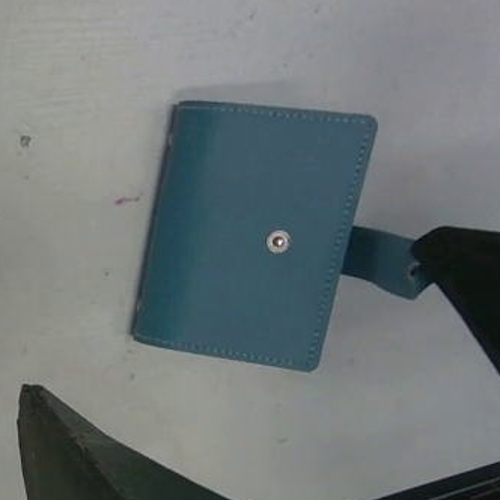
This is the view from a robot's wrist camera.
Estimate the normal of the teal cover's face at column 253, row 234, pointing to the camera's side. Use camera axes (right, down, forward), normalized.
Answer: x=0.25, y=0.10, z=-0.96
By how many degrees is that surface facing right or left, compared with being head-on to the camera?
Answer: Right by 15 degrees
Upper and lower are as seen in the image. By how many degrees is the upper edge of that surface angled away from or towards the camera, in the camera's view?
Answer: Towards the camera by 5 degrees
